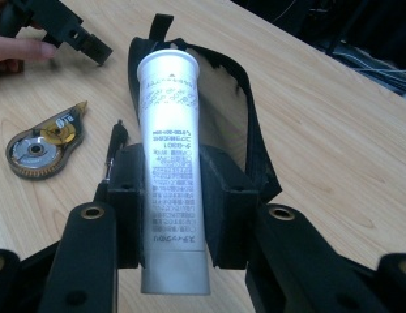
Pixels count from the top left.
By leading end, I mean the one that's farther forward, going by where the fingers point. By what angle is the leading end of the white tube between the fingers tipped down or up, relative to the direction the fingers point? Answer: 52° up
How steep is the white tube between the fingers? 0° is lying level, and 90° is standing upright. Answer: 20°
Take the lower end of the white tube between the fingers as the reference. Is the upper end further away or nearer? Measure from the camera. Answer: further away
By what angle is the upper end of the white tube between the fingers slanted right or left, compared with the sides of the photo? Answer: 1° left
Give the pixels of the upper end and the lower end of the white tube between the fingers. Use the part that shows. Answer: (168, 49) and (173, 294)
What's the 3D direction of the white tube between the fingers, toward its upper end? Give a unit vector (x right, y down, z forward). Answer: (-0.06, -0.94, 0.34)
